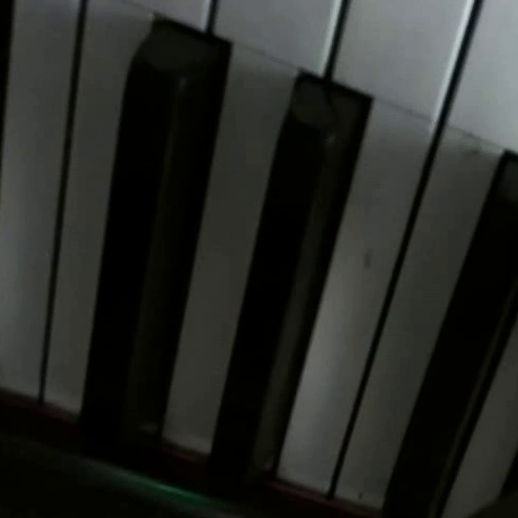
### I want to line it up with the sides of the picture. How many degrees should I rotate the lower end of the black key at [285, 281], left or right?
turn it right by 14°

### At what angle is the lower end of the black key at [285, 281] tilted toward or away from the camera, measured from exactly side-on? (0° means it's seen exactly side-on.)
away from the camera by 31°

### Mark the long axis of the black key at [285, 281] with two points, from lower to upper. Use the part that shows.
[233, 483] and [335, 83]

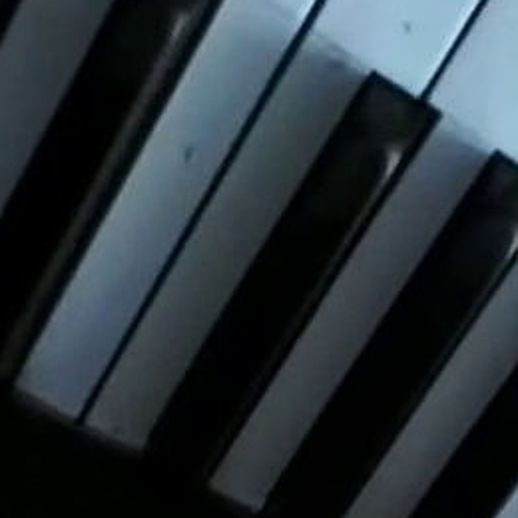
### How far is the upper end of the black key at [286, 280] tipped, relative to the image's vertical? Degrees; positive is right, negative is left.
31

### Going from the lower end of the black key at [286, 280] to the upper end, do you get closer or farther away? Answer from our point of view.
closer

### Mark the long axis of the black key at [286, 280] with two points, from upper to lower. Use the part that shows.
[402, 89] and [169, 474]

